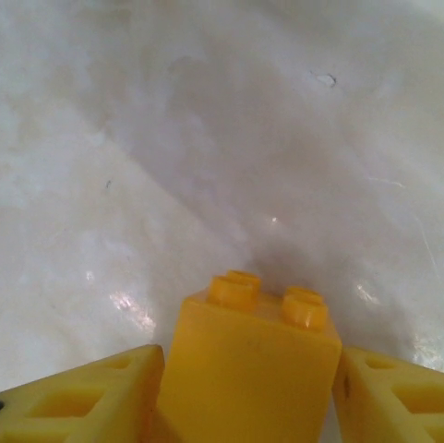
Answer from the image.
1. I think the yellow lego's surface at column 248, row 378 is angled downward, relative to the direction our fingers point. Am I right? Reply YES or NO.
NO
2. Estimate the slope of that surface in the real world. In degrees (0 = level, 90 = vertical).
2°
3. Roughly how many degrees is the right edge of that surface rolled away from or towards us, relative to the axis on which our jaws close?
6° towards us
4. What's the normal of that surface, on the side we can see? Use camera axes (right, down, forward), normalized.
x=-0.16, y=-0.06, z=-0.99
